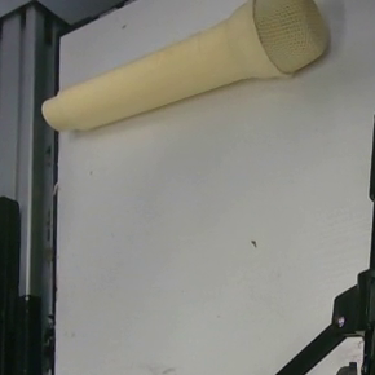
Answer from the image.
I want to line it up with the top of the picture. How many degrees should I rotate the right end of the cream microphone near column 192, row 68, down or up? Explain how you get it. Ends: right column 326, row 24; left column 44, row 117
Result: Turn it down by 18°
